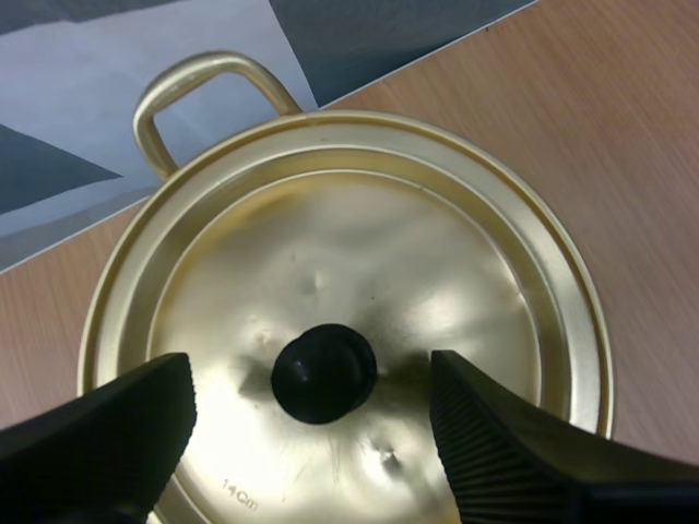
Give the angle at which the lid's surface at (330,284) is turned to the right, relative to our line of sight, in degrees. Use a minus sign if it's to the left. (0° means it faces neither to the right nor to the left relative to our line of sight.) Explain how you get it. Normal (right, down, forward): x=-0.12, y=-0.16, z=-0.98
Result: -9
